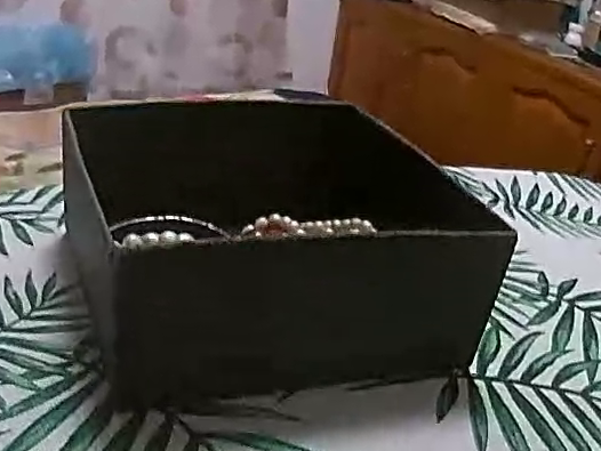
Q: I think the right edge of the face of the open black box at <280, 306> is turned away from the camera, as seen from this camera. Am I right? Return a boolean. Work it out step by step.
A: Normal (right, down, forward): [0.36, 0.47, -0.81]
Result: True
